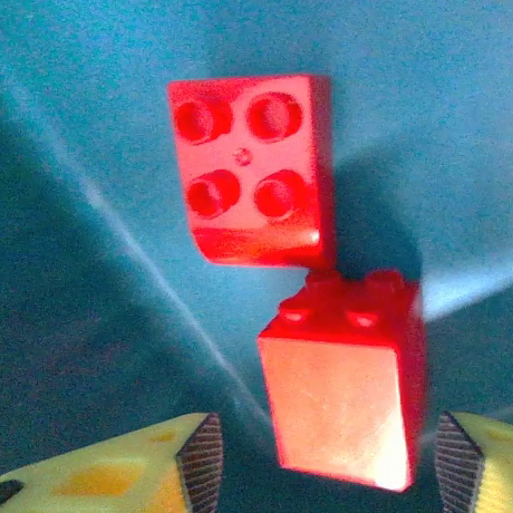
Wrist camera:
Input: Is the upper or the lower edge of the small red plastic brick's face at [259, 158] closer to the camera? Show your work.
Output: Normal (right, down, forward): [-0.31, 0.36, -0.88]
Result: upper
